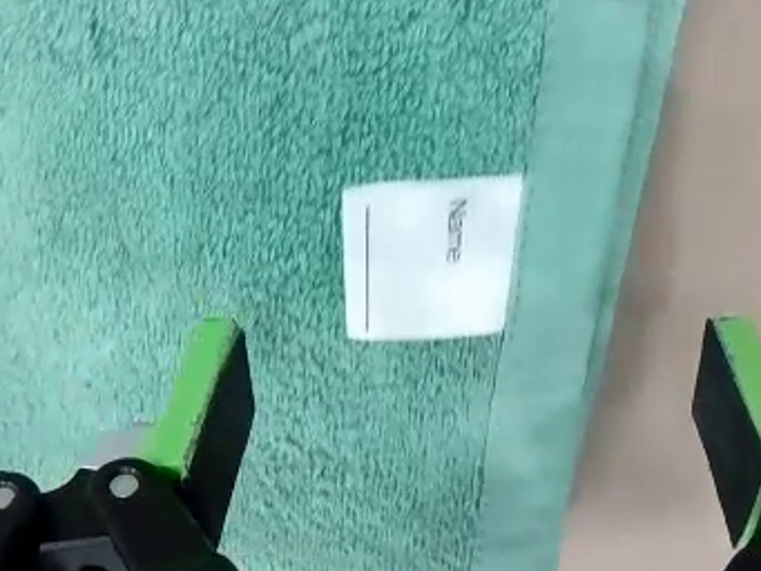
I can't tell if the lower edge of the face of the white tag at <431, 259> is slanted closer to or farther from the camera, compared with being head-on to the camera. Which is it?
Farther.

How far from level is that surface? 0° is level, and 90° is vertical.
1 degree.

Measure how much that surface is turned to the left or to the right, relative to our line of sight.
7 degrees left.

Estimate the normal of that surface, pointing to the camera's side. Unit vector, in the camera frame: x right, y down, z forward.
x=-0.15, y=0.56, z=-0.82

